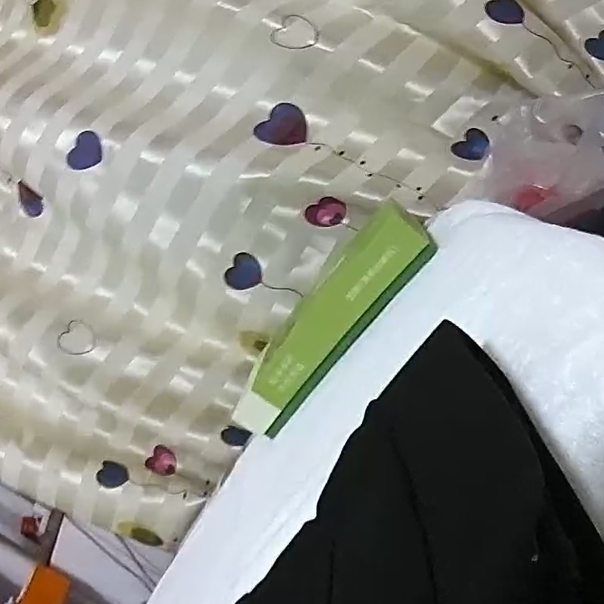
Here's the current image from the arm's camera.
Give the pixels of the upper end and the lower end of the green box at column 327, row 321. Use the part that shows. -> column 414, row 217 and column 247, row 431
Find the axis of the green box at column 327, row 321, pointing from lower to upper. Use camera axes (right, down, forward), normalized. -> [0.58, -0.78, -0.23]
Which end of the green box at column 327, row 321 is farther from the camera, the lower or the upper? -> lower
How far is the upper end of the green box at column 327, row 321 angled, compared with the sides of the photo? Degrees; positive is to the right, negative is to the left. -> 38
